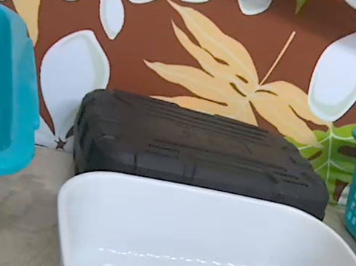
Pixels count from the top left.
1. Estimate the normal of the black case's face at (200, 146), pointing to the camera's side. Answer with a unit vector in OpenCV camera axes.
(0.32, -0.87, -0.37)
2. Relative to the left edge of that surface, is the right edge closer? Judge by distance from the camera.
No
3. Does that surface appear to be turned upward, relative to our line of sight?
Yes
